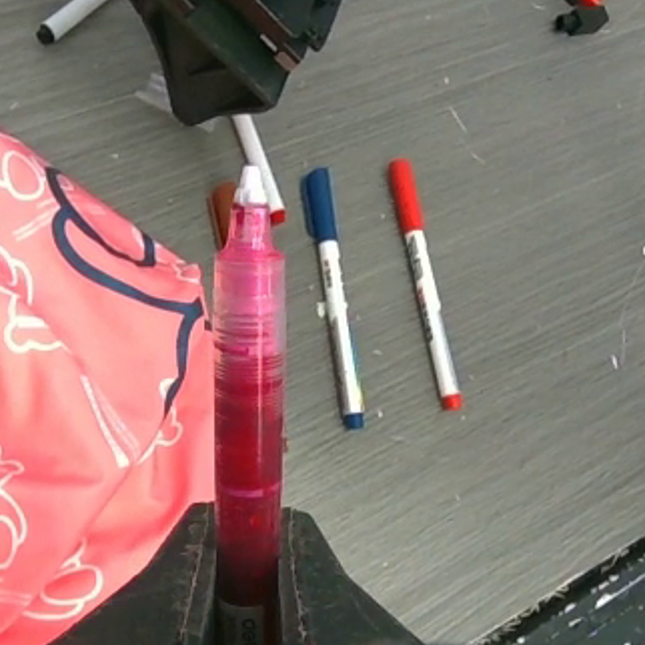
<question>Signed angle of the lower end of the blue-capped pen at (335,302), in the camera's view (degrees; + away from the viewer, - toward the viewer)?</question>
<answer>-17</answer>
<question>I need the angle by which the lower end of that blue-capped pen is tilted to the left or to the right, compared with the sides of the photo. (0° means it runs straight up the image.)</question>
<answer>Right by 9 degrees</answer>
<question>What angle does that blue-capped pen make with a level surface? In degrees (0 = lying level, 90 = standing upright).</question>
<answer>0 degrees</answer>
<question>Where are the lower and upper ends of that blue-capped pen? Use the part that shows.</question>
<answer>(356,429) and (313,169)</answer>
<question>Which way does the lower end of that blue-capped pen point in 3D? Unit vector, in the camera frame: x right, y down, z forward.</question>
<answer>x=0.16, y=0.95, z=-0.26</answer>
